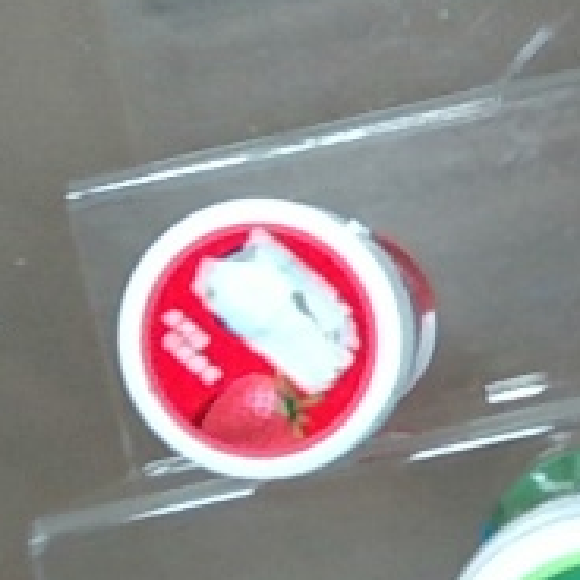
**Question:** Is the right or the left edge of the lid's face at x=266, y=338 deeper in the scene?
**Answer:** Left

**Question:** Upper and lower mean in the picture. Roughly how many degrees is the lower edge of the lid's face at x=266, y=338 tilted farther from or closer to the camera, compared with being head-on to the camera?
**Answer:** Farther by 3 degrees

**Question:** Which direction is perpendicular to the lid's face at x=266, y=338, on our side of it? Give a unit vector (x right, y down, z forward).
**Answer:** x=-0.21, y=0.00, z=-0.98

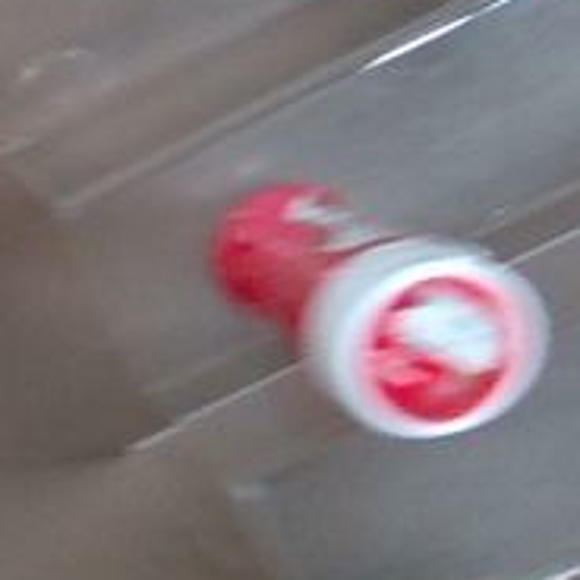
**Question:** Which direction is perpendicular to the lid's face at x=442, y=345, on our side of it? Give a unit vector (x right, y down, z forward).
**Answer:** x=0.48, y=0.34, z=-0.81

